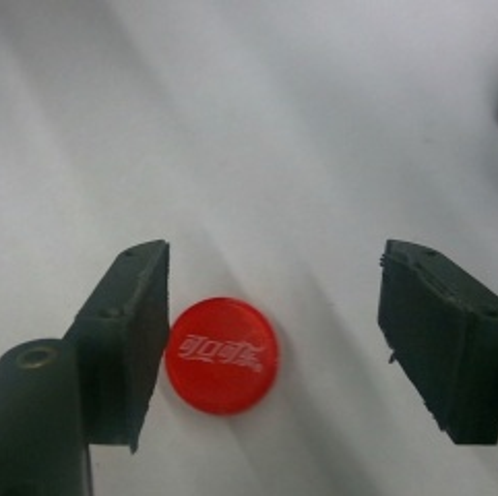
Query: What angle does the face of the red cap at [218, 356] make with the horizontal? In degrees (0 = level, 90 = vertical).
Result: 5°
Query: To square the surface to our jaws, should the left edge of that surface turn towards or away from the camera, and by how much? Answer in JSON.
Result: {"turn": "towards", "degrees": 1}
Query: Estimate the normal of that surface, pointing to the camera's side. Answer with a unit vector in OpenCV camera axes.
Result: [0.02, -0.25, -0.97]
